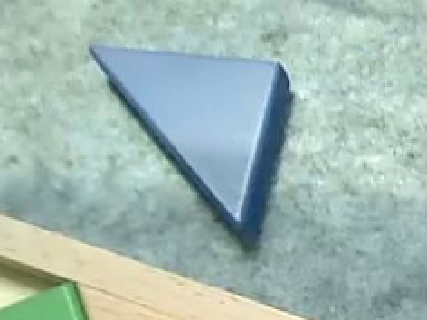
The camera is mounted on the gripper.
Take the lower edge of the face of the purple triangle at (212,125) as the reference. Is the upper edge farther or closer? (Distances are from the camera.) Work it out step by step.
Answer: Normal (right, down, forward): x=-0.33, y=-0.55, z=-0.77
Result: farther
